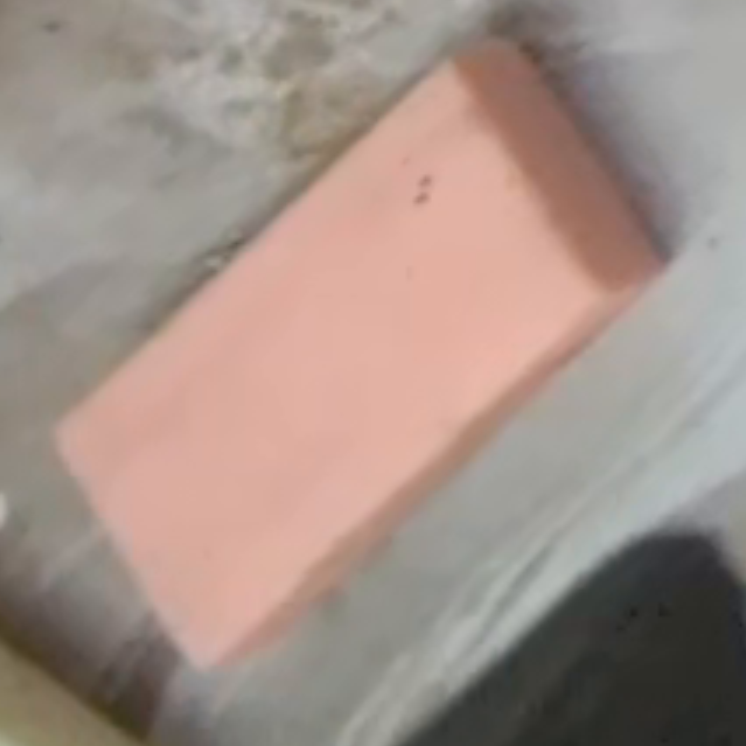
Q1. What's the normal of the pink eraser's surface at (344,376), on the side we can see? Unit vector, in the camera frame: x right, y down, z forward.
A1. (-0.59, 0.19, -0.79)

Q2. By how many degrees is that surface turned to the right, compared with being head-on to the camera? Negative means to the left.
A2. -37

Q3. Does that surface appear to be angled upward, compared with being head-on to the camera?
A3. no

